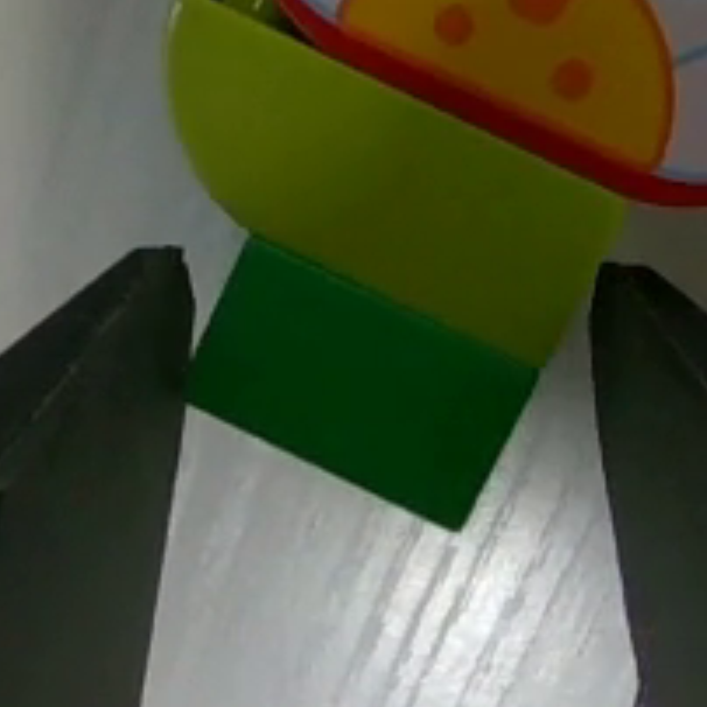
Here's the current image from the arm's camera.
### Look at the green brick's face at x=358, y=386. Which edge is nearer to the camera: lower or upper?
The upper edge.

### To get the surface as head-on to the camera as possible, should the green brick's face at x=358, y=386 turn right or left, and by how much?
Turn it 12 deg right.

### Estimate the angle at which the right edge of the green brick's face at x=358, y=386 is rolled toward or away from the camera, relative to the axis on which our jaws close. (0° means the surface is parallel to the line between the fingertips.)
9 deg toward the camera.

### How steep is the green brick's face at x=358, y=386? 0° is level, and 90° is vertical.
4 deg.

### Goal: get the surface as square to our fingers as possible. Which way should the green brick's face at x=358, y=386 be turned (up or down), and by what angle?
Turn it 37 deg down.

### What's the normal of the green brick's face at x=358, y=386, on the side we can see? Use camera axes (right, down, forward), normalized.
x=-0.19, y=0.37, z=-0.91

